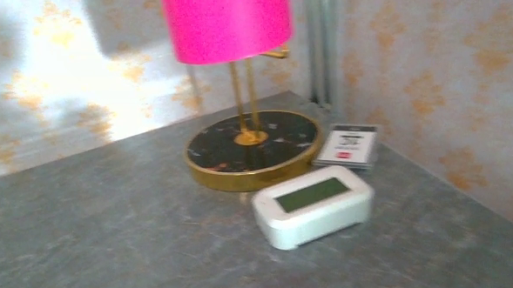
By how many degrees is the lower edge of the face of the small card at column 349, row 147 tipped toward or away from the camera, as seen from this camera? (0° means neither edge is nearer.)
Toward by 61 deg.

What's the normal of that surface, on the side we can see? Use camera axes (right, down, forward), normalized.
x=-0.14, y=-0.88, z=-0.46

